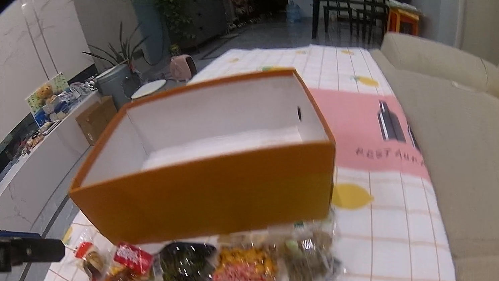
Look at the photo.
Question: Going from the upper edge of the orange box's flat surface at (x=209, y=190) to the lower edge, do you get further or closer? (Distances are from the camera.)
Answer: further

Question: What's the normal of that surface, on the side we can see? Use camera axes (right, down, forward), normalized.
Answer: (0.03, 0.55, -0.83)

